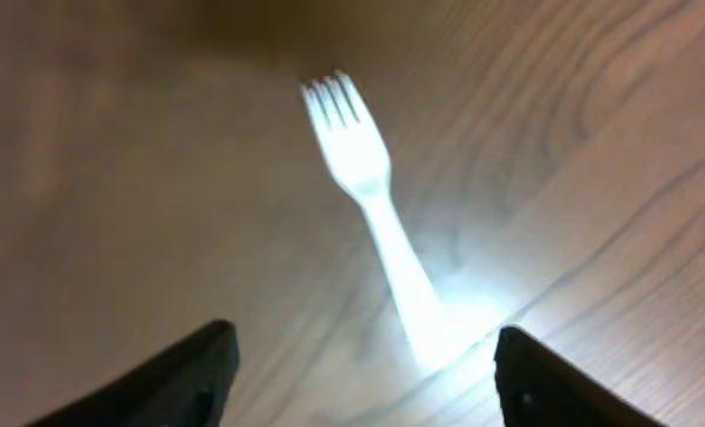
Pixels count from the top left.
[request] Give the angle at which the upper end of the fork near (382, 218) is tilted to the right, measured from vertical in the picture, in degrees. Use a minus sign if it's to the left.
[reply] -22
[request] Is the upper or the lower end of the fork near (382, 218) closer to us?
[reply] The upper end
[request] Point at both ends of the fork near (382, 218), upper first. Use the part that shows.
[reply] (324, 76) and (442, 364)
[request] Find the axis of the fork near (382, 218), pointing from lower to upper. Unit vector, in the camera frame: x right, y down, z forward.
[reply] (-0.38, -0.88, -0.28)
